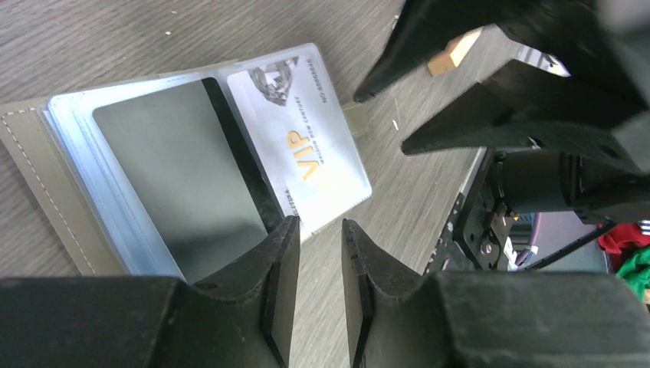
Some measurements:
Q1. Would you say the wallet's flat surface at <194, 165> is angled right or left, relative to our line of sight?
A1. Right.

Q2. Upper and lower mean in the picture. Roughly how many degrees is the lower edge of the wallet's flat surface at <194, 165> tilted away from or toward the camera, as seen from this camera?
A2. 8 degrees toward.

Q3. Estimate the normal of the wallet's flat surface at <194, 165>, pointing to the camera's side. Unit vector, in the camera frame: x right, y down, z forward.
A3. x=0.61, y=-0.08, z=-0.79

